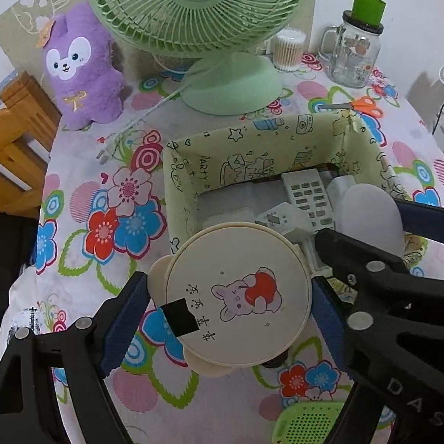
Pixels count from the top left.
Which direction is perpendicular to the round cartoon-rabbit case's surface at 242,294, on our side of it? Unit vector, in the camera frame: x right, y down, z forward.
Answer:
x=-0.04, y=-0.22, z=-0.97
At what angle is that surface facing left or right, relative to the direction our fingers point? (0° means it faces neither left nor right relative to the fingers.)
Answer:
Left by 2°.
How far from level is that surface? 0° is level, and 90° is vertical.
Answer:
8°.
